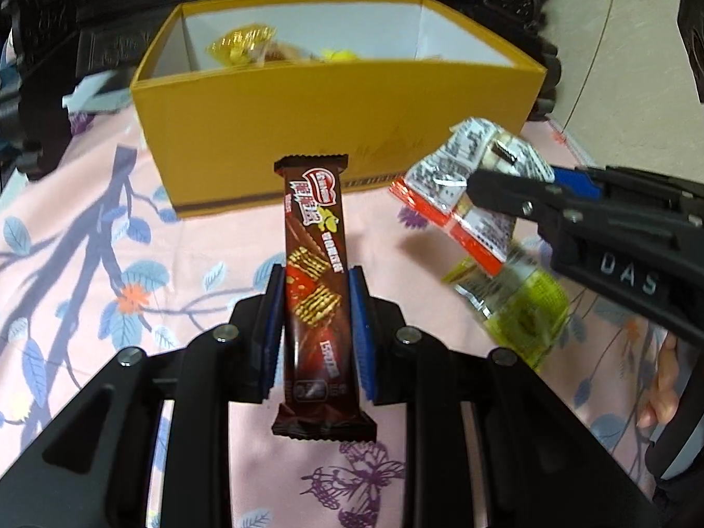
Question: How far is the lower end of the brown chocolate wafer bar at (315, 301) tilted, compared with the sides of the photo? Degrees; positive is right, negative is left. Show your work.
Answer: Ends: lower (321, 445); upper (309, 155)
Result: 2

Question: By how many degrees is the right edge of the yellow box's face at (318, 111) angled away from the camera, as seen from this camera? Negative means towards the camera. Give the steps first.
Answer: Normal (right, down, forward): x=0.29, y=0.85, z=-0.44
Result: 16

